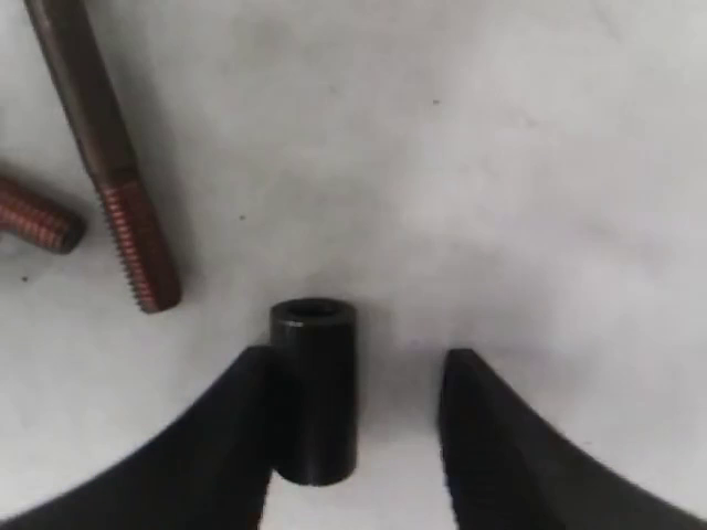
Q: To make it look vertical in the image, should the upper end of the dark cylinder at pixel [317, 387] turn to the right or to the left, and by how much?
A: Turn it 1° right
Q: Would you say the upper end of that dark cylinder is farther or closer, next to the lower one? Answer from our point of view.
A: Closer
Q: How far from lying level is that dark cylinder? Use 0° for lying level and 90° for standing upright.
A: 1°
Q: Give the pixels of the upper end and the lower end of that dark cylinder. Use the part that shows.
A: [316, 298] and [318, 485]
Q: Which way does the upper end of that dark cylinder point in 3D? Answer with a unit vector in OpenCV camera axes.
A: (-0.01, -0.98, -0.19)
